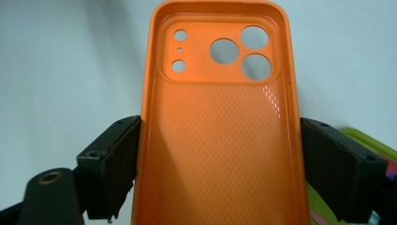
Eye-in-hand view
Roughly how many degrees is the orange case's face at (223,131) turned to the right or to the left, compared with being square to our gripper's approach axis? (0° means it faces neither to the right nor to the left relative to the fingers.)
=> to the left by 2°
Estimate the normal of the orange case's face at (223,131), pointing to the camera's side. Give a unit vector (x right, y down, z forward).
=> [-0.02, -0.22, -0.97]
